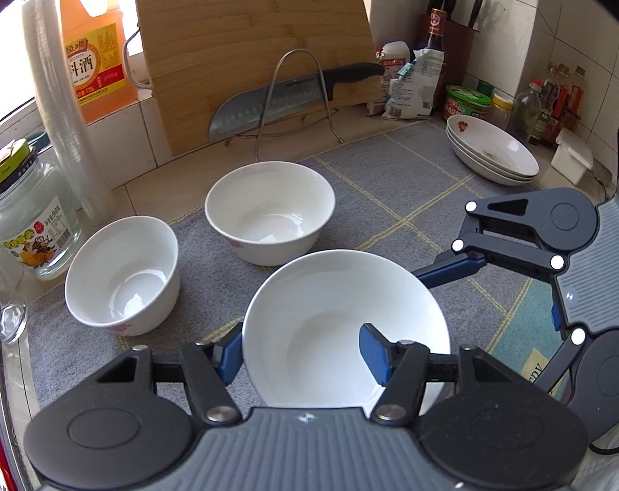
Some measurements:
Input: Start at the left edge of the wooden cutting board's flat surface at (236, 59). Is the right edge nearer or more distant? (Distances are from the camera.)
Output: more distant
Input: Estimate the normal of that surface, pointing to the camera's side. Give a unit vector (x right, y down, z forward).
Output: [0.59, 0.30, -0.75]
